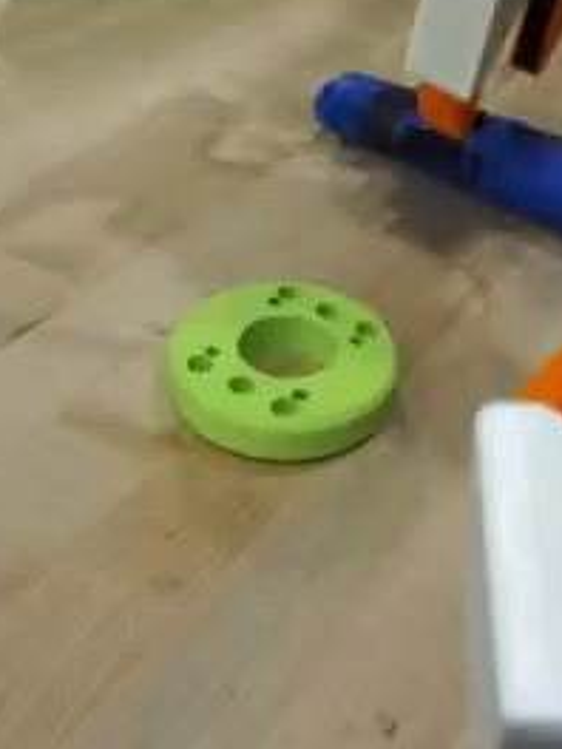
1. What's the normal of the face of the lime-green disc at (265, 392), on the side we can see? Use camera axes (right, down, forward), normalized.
x=0.05, y=-0.74, z=-0.67
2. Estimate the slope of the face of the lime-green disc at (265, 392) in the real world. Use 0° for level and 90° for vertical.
0°
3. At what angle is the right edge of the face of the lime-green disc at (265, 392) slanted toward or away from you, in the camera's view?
Away by 3°
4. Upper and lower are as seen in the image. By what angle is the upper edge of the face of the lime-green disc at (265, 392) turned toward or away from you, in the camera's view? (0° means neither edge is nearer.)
Away by 47°
